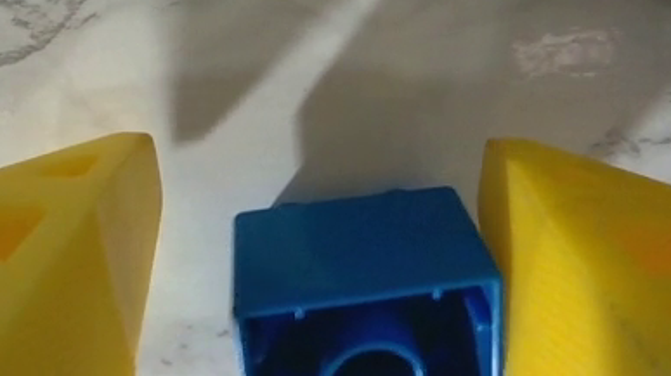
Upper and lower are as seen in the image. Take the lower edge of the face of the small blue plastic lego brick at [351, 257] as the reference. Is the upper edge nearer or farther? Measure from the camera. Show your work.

Normal (right, down, forward): x=-0.04, y=-0.86, z=-0.51
Result: Farther.

